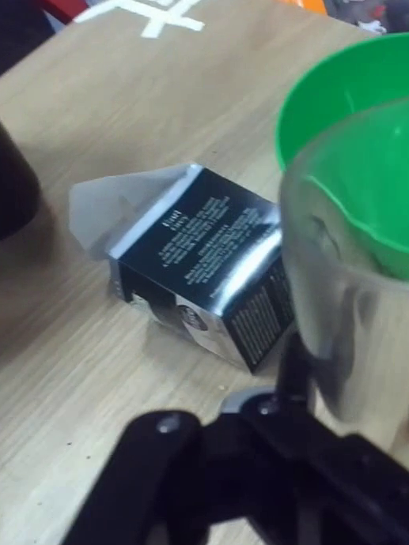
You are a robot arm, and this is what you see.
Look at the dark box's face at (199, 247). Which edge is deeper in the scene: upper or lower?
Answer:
Upper
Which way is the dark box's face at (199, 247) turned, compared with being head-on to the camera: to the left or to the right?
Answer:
Left
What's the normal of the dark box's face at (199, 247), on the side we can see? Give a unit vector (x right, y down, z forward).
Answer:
x=-0.31, y=-0.54, z=-0.78
